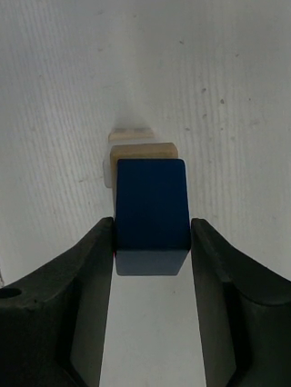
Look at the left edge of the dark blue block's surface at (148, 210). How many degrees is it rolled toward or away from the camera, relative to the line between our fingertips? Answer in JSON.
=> {"direction": "toward", "degrees": 3}
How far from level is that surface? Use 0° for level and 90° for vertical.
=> 41 degrees
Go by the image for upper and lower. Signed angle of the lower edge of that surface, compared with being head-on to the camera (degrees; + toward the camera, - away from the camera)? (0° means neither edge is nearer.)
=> 22
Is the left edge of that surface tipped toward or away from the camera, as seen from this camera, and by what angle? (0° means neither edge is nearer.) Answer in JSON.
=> {"direction": "toward", "degrees": 1}
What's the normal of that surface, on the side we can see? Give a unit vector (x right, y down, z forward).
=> x=0.01, y=-0.41, z=-0.91
